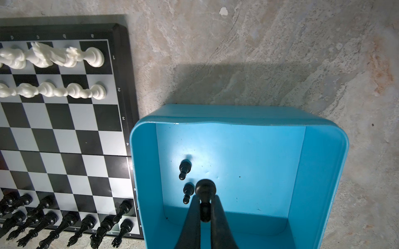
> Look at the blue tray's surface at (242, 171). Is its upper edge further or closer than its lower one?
closer
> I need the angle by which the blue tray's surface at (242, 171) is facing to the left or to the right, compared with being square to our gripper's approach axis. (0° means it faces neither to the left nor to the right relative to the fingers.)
6° left
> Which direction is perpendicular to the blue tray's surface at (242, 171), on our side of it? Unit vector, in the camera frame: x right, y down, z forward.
[-0.12, 0.29, -0.95]
